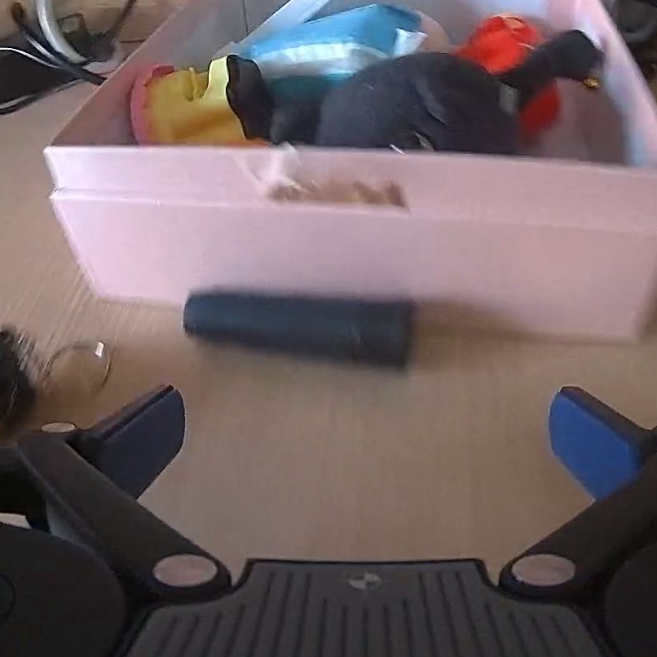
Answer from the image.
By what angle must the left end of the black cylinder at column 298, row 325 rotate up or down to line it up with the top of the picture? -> Turn it 6 degrees down.
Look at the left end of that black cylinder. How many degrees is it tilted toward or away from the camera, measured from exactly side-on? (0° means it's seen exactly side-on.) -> 20 degrees away.
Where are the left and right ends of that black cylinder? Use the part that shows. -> column 184, row 313 and column 412, row 335
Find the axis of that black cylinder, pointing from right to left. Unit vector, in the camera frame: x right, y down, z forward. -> x=-0.96, y=-0.09, z=0.28
